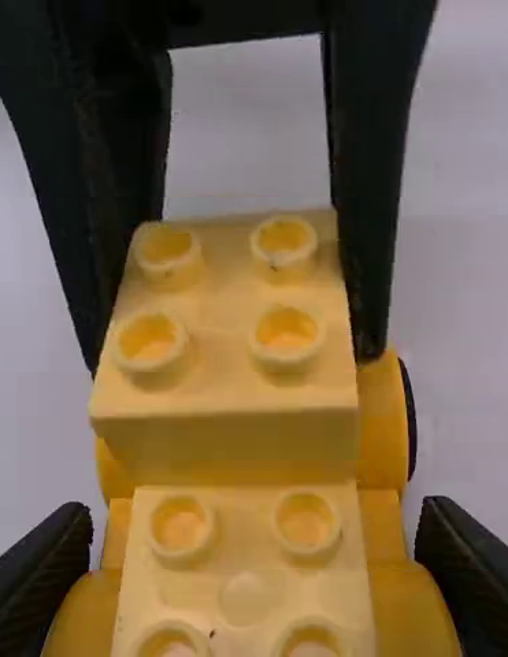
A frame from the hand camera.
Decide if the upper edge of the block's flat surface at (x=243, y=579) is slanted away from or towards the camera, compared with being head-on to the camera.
away from the camera
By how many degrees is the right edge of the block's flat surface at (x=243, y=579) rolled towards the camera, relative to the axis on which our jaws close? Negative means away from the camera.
5
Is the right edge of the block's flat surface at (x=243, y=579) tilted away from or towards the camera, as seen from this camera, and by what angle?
7° towards the camera
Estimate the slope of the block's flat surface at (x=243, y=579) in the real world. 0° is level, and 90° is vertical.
3°
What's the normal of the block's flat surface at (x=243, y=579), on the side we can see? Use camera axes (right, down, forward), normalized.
x=-0.10, y=-0.62, z=-0.78
